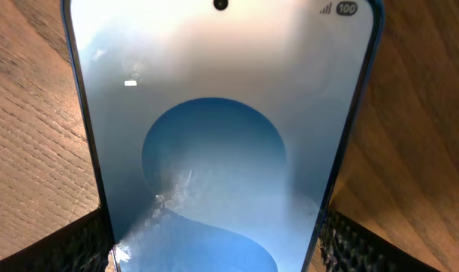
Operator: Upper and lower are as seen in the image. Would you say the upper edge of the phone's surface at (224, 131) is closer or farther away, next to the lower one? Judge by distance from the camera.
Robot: Closer.
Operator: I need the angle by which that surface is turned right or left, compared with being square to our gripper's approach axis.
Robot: Left by 1°.
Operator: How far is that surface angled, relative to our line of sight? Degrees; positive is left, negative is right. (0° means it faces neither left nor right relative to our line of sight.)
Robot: 0
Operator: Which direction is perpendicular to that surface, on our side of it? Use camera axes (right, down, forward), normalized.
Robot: [0.01, 0.43, -0.90]
